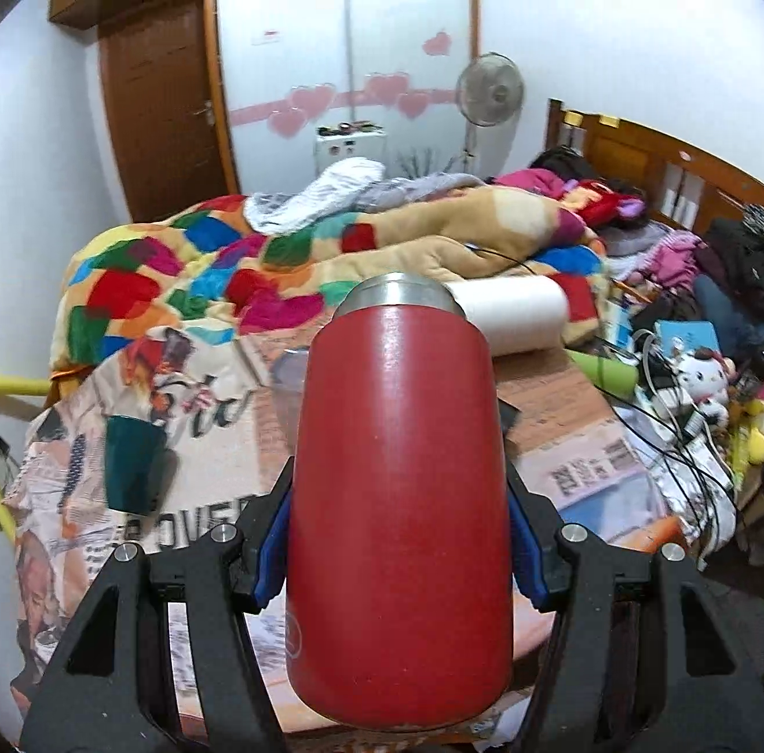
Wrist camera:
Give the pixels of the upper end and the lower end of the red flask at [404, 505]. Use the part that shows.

[410, 273] and [395, 730]

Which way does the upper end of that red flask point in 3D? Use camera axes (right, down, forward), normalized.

x=0.06, y=-0.88, z=0.48

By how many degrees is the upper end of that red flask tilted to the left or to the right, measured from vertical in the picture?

2 degrees to the right

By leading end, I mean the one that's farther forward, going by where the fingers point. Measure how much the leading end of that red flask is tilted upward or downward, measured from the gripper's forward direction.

45 degrees upward

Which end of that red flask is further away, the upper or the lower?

the upper end

